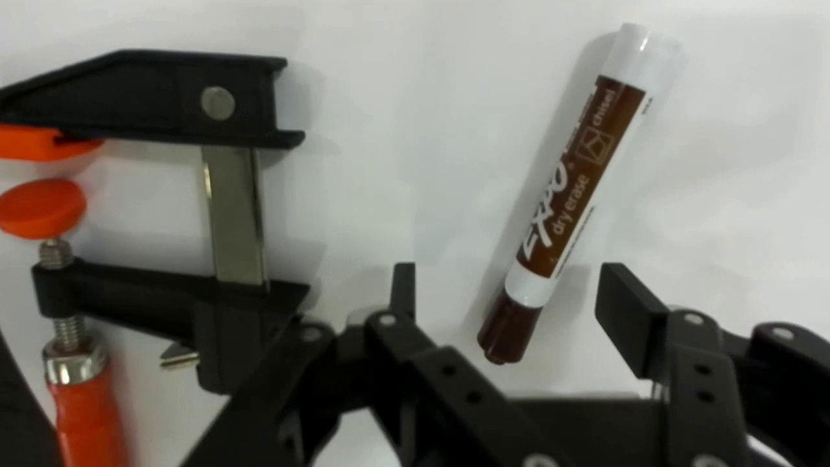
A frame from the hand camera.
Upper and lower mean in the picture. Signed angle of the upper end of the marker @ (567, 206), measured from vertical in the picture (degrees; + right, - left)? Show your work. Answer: Ends: upper (653, 29); lower (491, 361)
Result: 26
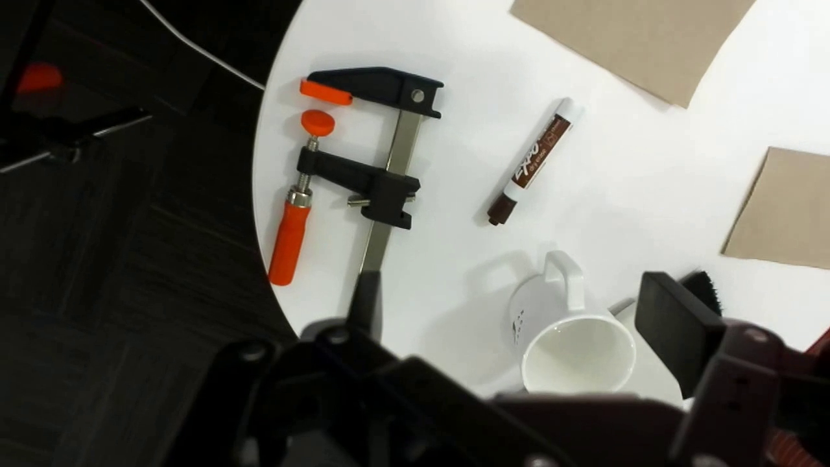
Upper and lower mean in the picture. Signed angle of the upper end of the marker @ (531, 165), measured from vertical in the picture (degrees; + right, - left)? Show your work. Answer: Ends: upper (574, 101); lower (491, 223)
Result: 34
